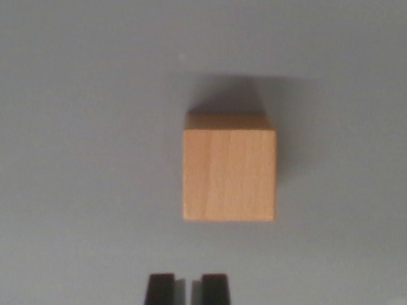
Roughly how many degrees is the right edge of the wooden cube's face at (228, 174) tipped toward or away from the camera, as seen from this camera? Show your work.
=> Normal (right, down, forward): x=0.00, y=0.22, z=-0.97
Result: away by 2 degrees
